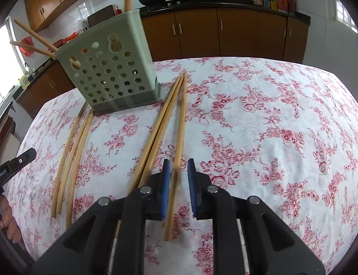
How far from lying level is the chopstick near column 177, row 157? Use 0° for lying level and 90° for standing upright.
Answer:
1°.
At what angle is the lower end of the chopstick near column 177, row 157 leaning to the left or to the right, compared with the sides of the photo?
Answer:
7° left.
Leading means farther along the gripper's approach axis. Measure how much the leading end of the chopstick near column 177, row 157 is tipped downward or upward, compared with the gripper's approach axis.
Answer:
39° up.
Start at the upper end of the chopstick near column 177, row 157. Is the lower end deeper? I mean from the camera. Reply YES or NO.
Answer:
NO
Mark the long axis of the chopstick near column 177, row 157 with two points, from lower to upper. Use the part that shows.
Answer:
column 167, row 241 and column 187, row 71
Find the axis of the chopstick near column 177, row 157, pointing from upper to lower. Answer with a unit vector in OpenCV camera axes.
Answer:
x=-0.10, y=0.83, z=-0.55
